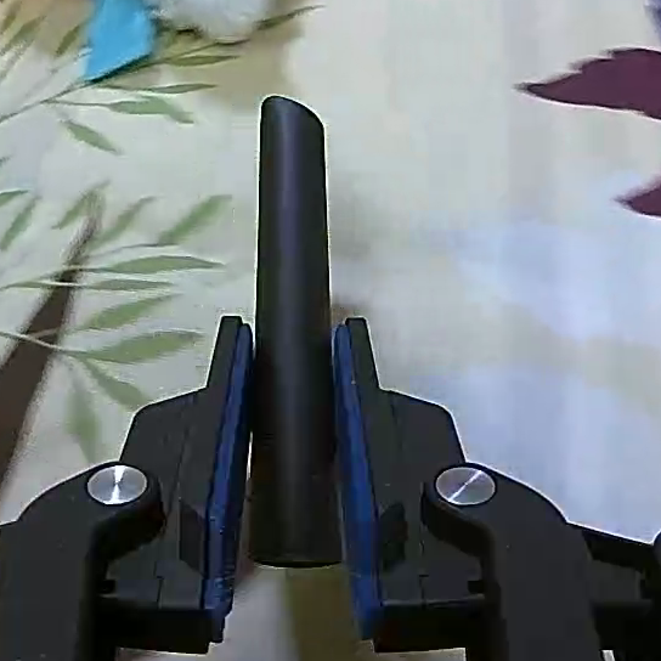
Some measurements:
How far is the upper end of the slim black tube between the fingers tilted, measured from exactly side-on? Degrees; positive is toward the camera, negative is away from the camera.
-26
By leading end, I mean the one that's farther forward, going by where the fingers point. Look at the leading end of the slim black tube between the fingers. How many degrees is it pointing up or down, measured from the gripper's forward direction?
39 deg up
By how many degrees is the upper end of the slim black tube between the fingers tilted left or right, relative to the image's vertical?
0 deg
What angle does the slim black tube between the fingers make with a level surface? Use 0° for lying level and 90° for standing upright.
5 deg
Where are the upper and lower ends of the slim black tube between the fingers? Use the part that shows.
(292, 96) and (294, 568)
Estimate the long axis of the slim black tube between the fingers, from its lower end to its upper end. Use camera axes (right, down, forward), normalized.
(-0.03, -0.92, 0.40)
